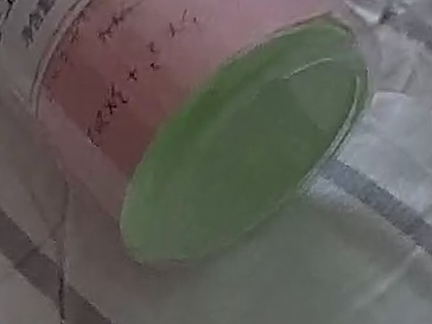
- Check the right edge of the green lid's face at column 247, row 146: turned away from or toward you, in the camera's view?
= Away
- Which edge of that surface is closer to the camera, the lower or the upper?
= Upper
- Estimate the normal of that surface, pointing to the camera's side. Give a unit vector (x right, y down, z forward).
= (0.59, 0.66, -0.47)
